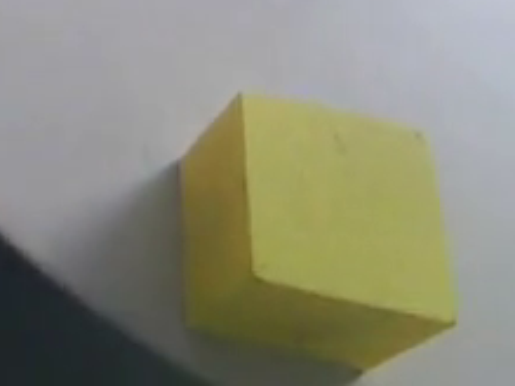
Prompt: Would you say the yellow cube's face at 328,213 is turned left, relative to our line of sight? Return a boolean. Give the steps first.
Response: Normal (right, down, forward): x=0.39, y=-0.37, z=-0.84
Result: False

